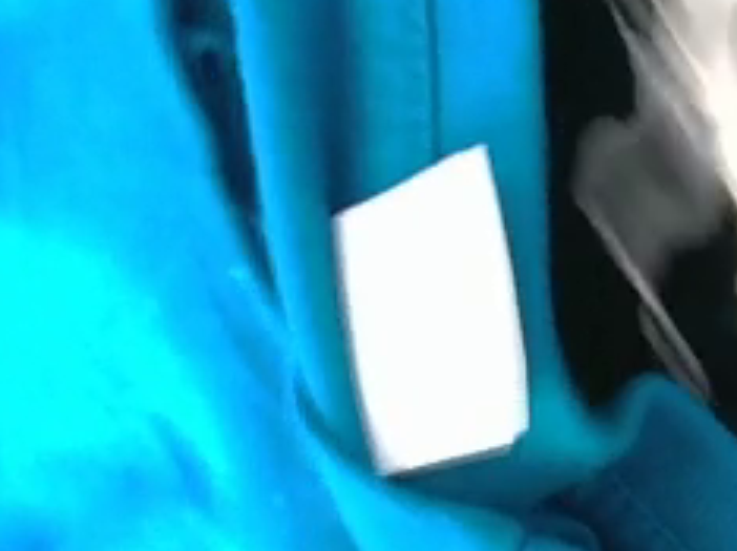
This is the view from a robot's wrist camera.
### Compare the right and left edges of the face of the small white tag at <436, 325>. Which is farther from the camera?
Left.

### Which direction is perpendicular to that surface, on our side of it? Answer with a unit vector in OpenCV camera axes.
x=-0.59, y=0.06, z=-0.80

